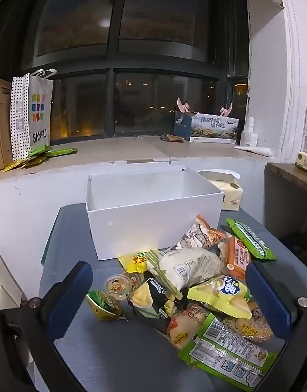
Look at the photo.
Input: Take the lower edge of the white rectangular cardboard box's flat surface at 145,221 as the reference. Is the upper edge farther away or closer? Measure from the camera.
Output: Closer
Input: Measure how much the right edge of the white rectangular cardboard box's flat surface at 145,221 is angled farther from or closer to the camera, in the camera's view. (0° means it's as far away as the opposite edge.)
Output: 18° farther
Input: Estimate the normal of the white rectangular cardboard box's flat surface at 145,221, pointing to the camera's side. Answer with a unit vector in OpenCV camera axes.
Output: x=0.29, y=0.43, z=-0.86
